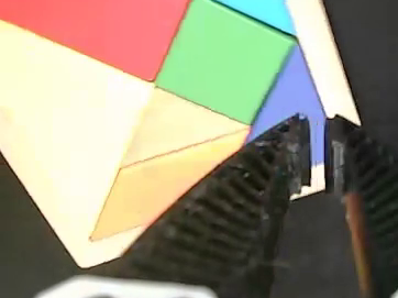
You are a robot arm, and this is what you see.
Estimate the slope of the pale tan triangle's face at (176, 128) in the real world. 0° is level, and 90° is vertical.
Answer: 1 degree.
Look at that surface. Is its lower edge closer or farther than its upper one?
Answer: Farther.
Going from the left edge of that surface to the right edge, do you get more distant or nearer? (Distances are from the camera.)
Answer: Nearer.
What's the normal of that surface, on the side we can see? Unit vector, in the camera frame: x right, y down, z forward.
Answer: (-0.16, 0.47, -0.87)
